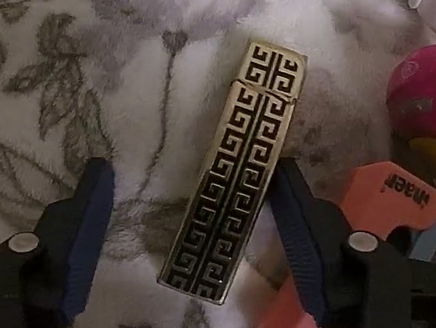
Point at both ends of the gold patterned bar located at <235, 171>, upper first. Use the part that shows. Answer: <276, 45> and <189, 294>
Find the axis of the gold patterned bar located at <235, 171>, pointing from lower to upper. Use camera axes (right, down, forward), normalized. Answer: (0.33, -0.94, 0.10)
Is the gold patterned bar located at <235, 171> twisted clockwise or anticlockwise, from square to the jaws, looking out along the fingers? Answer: clockwise
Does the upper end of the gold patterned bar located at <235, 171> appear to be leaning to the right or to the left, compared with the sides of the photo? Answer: to the right
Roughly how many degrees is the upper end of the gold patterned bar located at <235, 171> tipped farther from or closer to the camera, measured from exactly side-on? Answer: farther from the camera by 6 degrees
